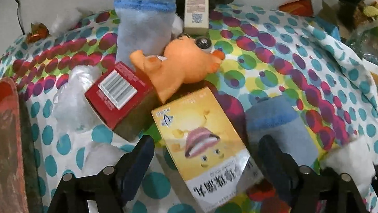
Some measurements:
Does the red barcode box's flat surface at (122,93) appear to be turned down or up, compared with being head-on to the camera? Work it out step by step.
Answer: Normal (right, down, forward): x=0.03, y=-0.40, z=-0.92
Result: Up
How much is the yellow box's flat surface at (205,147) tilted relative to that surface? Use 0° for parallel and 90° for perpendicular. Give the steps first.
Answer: Normal (right, down, forward): x=-0.03, y=-0.38, z=-0.92
Other normal: x=0.03, y=-0.40, z=-0.92
Result: 3°
